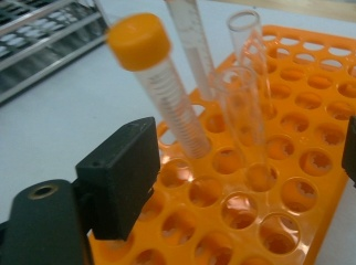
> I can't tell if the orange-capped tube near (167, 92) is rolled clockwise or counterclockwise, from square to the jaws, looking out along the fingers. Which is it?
counterclockwise
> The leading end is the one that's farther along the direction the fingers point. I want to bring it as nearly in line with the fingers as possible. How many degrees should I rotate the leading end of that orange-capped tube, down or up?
turn it up by 51 degrees
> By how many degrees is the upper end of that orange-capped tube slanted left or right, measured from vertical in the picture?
left by 28 degrees
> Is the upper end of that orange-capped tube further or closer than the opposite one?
closer
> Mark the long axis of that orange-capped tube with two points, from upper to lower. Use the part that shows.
(126, 17) and (202, 156)
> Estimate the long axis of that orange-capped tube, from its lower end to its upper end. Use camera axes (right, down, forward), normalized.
(-0.32, -0.53, -0.78)
